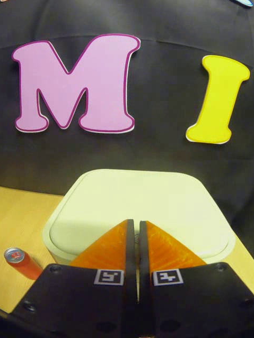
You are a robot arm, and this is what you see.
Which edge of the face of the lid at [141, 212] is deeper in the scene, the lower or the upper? upper
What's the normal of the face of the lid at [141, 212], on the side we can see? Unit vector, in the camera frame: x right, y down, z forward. (0.04, -0.90, -0.44)
